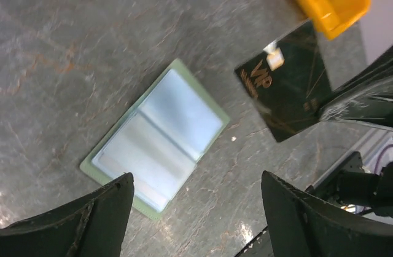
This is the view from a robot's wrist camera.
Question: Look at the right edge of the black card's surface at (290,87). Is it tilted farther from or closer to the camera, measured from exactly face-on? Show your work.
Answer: Normal (right, down, forward): (0.10, 0.60, -0.79)
Result: Farther.

